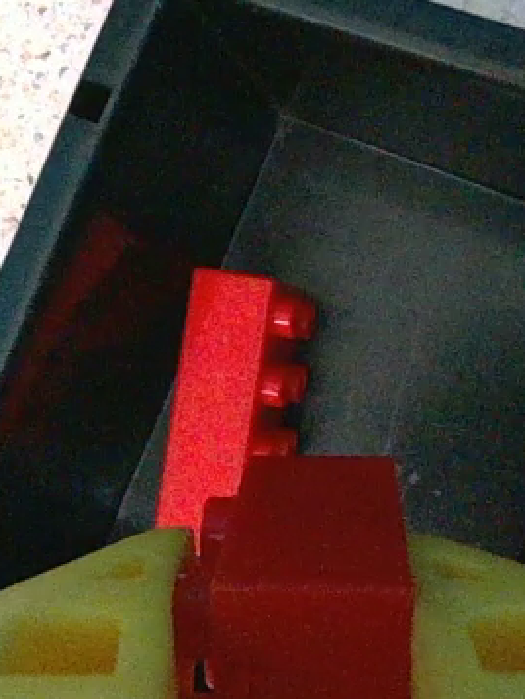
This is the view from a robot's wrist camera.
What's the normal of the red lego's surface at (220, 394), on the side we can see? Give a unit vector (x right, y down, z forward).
(-0.29, -0.01, -0.96)
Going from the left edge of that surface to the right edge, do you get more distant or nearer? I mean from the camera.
Nearer.
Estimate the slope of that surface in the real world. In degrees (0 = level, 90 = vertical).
1°.
